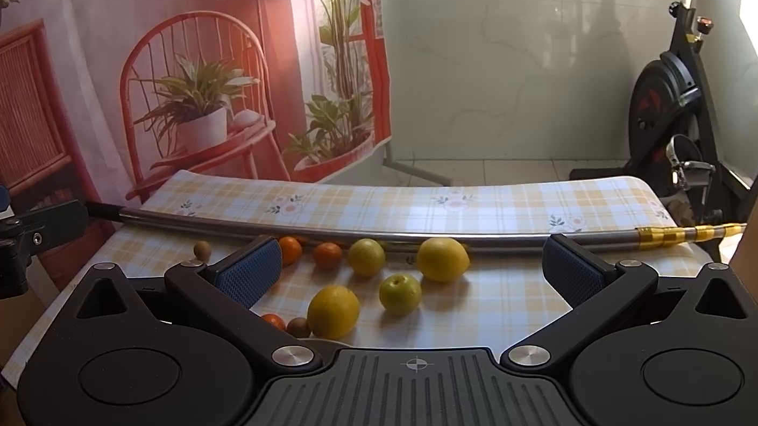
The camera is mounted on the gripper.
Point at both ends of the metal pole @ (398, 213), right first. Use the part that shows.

(675, 204) and (121, 197)

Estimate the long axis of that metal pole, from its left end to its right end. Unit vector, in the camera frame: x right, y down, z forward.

[0.98, 0.02, -0.18]

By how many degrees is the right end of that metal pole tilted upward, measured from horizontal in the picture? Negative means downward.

-1

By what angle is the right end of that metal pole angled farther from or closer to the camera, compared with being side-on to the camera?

closer by 13°

